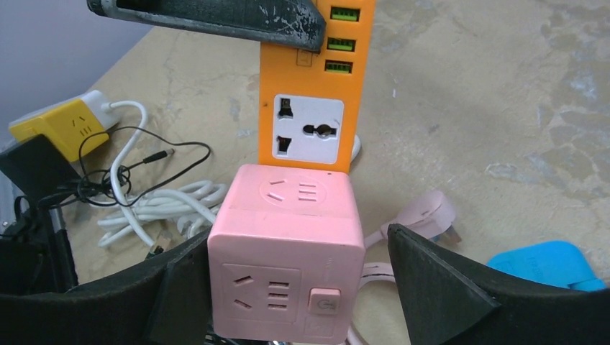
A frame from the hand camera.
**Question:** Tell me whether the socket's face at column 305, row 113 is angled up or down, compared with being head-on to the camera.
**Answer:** Down.

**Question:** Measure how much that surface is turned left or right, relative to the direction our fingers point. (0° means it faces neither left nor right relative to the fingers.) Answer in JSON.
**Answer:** {"direction": "none", "degrees": 0}

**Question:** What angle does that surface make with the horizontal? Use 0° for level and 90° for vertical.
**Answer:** 51 degrees.

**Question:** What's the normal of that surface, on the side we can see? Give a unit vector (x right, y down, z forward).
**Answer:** (-0.02, 0.38, -0.93)

